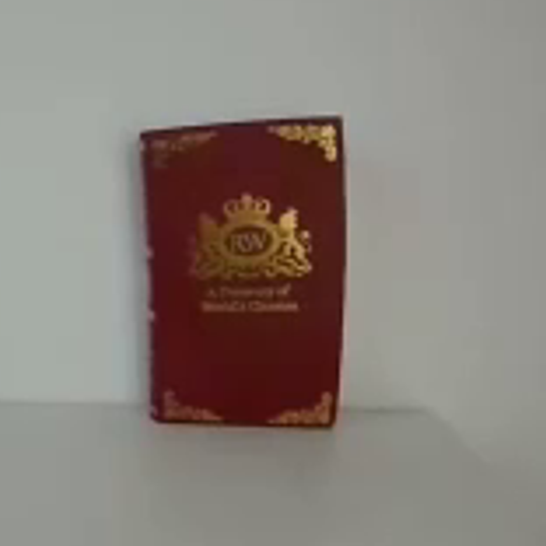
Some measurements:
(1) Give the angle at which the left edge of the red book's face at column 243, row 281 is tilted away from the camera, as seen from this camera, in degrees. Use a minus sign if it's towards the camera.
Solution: -3
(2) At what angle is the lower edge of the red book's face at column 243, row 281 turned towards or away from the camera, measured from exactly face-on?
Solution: away from the camera by 7 deg
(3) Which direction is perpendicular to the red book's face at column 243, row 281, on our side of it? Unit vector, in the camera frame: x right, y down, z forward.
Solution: [0.10, 0.11, -0.99]
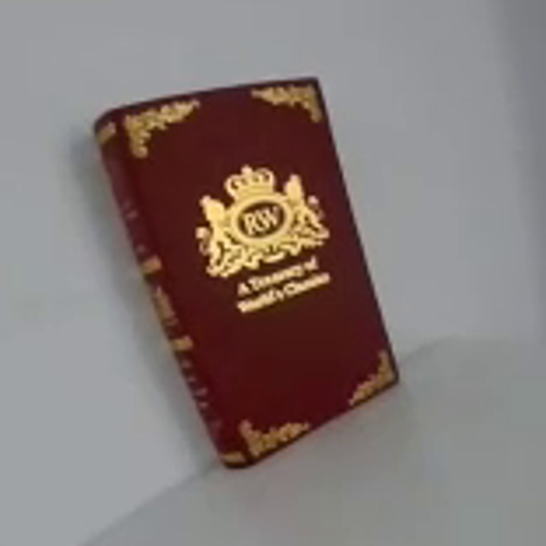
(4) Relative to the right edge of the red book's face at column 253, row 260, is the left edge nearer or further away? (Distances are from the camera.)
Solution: nearer
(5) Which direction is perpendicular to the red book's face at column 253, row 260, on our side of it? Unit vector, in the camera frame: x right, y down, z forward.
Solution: [0.42, -0.08, -0.90]
